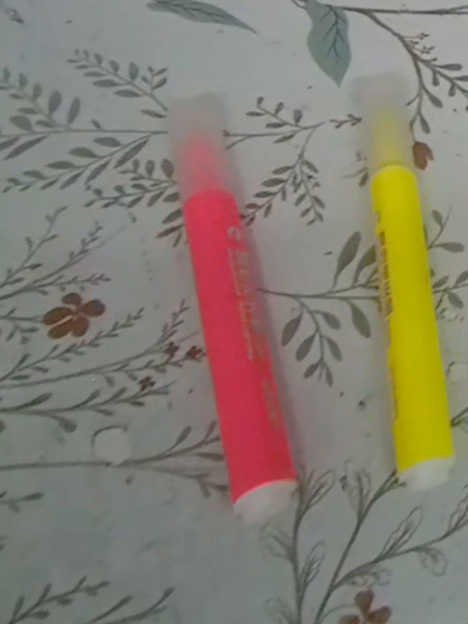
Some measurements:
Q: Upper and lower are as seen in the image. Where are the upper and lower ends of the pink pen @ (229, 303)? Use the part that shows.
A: (188, 97) and (272, 517)
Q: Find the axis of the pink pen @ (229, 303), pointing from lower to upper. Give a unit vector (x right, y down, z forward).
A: x=-0.22, y=-0.87, z=0.45
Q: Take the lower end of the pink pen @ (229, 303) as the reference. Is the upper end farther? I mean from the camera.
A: Yes
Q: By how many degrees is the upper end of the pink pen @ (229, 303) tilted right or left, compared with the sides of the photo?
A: Left by 11°
